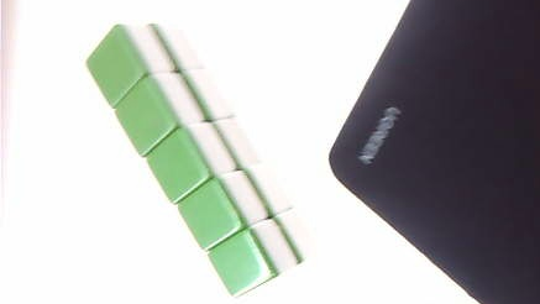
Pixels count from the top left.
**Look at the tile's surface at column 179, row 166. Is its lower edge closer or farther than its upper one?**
farther

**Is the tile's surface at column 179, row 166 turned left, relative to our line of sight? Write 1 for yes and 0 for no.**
1

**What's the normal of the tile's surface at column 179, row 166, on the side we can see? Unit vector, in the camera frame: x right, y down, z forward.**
[-0.63, 0.18, -0.76]

